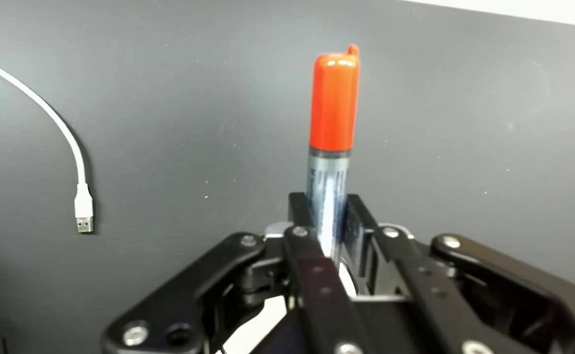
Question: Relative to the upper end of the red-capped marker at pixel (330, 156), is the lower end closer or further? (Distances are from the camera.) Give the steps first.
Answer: Ends: lower (323, 263); upper (336, 44)
Axis, upper to lower (right, down, forward): x=-0.02, y=0.94, z=0.33
Result: further

